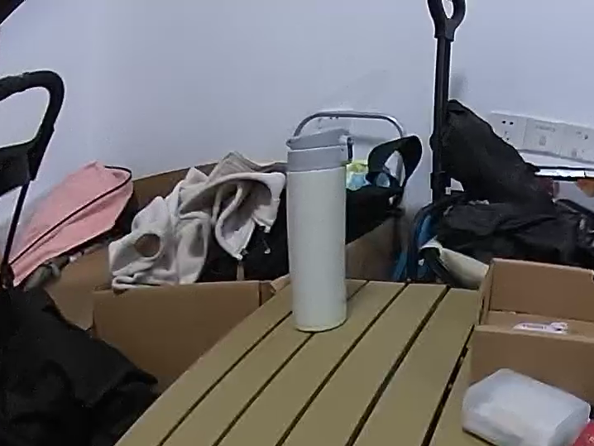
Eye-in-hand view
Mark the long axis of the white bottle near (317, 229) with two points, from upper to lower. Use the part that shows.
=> (321, 130) and (319, 330)
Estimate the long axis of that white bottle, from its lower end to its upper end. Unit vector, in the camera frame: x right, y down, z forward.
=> x=-0.06, y=-0.97, z=-0.23
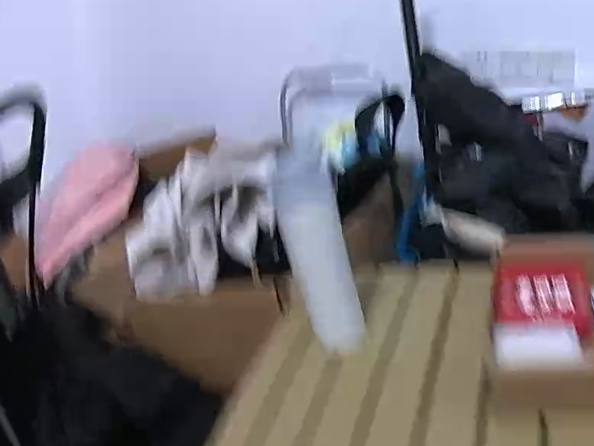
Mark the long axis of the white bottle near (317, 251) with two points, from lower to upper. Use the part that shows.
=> (346, 352) and (295, 148)
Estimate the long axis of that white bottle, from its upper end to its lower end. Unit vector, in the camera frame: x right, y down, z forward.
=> x=0.25, y=0.89, z=0.39
